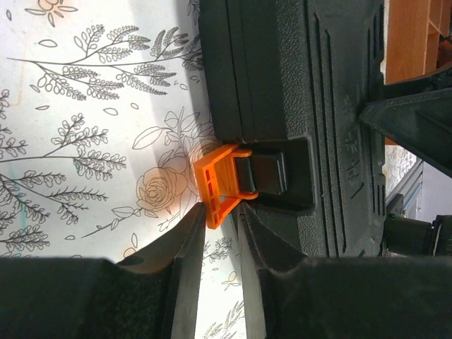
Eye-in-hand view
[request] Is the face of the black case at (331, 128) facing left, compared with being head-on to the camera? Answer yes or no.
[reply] no
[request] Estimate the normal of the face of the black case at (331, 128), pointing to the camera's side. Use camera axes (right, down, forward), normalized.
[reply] [0.69, 0.09, -0.72]
